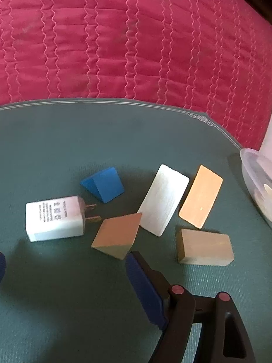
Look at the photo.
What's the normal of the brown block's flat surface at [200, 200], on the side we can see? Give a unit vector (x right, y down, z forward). x=-0.11, y=-0.14, z=-0.98
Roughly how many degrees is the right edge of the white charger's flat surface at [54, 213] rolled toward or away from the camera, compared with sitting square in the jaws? Toward by 5 degrees
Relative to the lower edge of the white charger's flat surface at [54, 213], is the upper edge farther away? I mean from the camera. Yes
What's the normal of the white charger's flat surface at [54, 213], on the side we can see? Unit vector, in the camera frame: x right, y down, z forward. x=0.21, y=-0.69, z=-0.69
